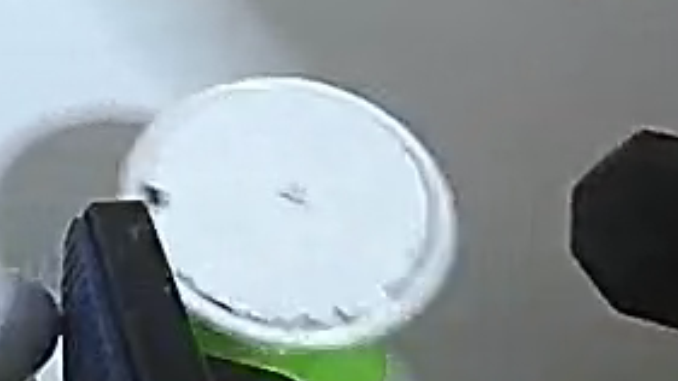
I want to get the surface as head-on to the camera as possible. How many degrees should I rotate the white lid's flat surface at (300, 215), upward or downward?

Turn it 36 deg down

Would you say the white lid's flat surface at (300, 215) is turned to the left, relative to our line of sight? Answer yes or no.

No

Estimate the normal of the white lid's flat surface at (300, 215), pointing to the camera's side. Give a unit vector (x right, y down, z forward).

x=0.25, y=-0.58, z=-0.77

